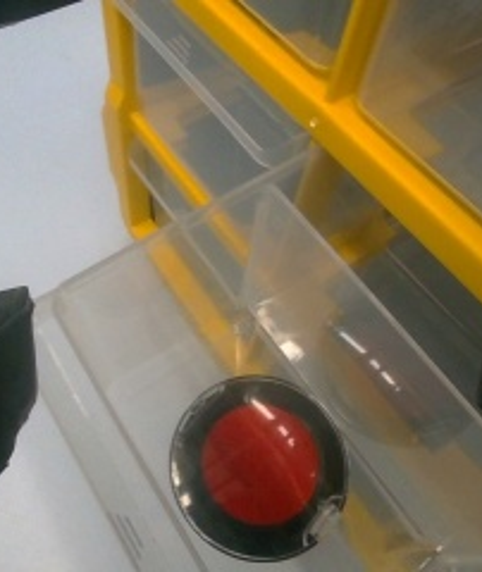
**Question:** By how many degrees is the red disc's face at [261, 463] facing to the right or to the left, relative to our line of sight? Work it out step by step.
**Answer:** Normal (right, down, forward): [0.04, -0.44, -0.90]
Result: 4° to the right

